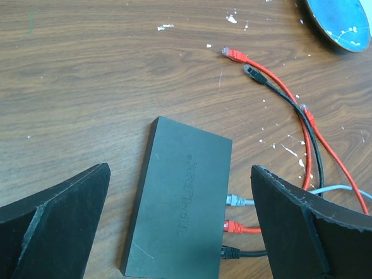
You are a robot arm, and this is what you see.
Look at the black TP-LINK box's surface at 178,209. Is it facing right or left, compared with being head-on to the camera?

Right.

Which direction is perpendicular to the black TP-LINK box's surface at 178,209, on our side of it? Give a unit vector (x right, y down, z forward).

[0.41, -0.22, -0.89]

